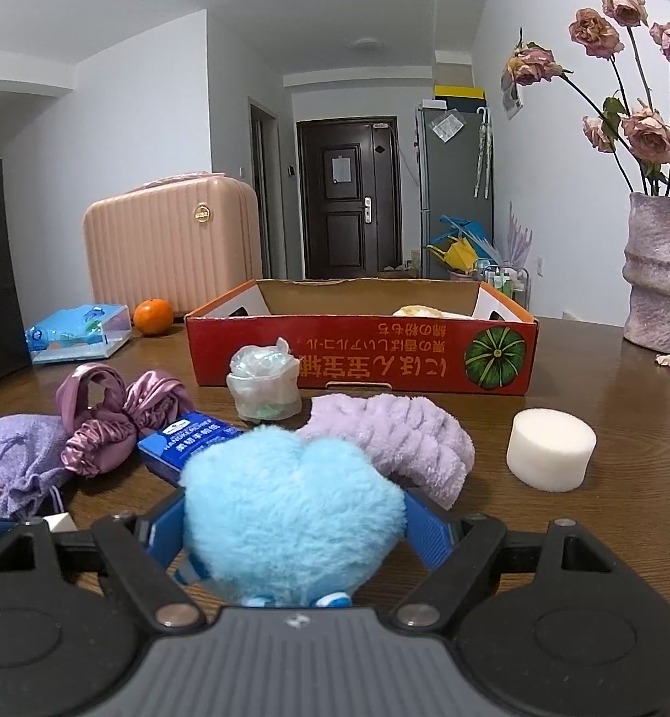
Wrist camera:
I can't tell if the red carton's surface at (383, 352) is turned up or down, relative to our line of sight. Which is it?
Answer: down
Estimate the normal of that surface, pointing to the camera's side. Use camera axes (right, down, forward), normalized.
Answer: (-0.11, 0.38, -0.92)
